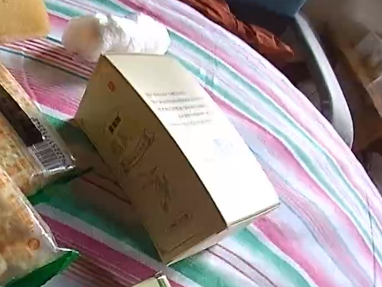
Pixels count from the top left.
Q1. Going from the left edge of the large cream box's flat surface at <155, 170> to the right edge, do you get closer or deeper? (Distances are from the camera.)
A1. Closer.

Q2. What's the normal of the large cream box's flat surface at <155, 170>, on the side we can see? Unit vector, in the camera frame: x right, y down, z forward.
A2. x=-0.61, y=0.14, z=-0.78

